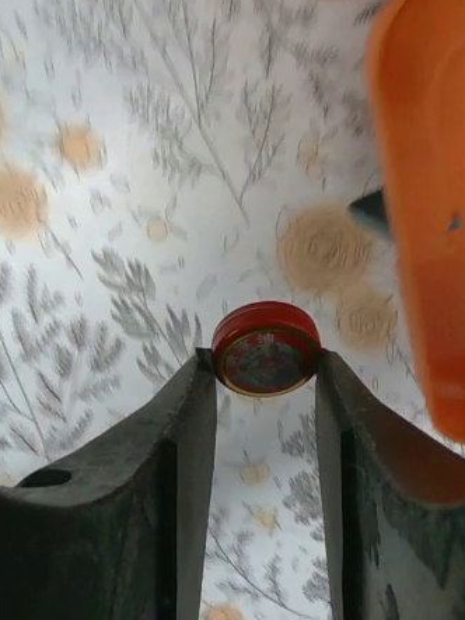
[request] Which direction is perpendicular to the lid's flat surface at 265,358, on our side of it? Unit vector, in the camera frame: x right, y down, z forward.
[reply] (-0.01, 0.50, -0.87)
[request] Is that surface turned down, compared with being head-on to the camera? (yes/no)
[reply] Yes.
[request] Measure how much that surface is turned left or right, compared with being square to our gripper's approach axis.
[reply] 3° right.
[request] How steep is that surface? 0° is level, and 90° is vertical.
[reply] 13°.
